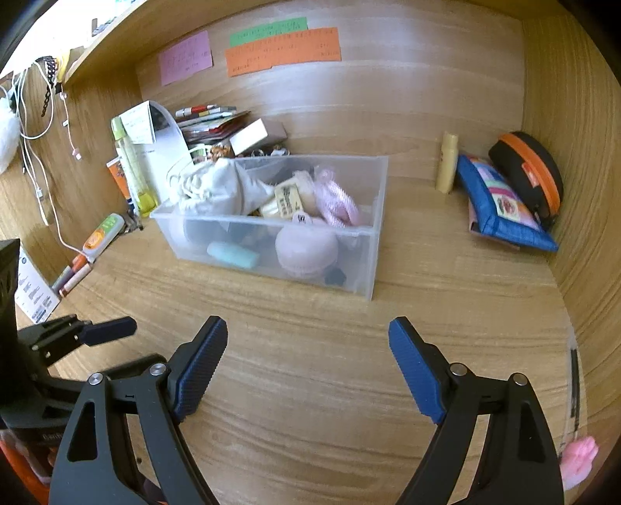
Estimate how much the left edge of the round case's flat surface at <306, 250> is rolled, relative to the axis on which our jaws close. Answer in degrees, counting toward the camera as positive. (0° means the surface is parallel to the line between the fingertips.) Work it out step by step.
Normal (right, down, forward): [-0.33, 0.70, -0.63]
Line between the fingertips: [1.00, 0.00, 0.02]
Result: -20
